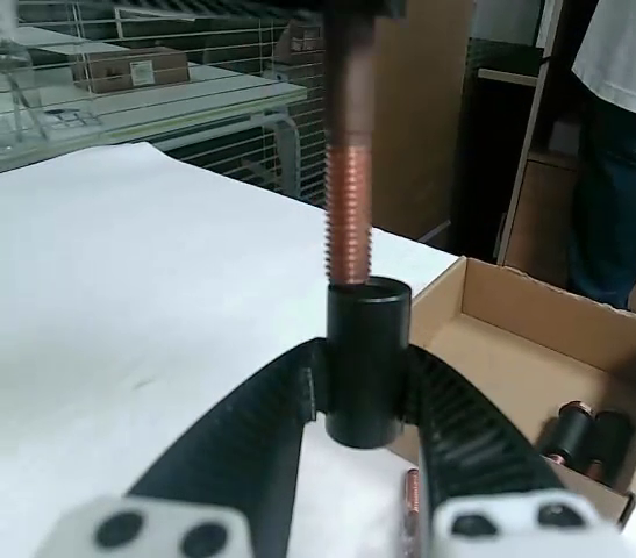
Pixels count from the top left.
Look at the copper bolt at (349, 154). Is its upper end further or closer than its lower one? Closer.
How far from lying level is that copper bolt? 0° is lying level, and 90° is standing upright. 85°.
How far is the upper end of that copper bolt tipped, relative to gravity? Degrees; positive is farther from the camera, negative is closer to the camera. 3
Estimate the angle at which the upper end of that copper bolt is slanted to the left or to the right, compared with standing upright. To the left by 4°.
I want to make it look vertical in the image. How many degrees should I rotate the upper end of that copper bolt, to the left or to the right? Turn it to the right by 1°.
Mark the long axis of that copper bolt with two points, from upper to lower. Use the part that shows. (347, 6) and (350, 284)
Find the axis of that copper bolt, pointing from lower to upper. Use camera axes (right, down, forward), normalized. x=-0.04, y=-0.88, z=-0.47
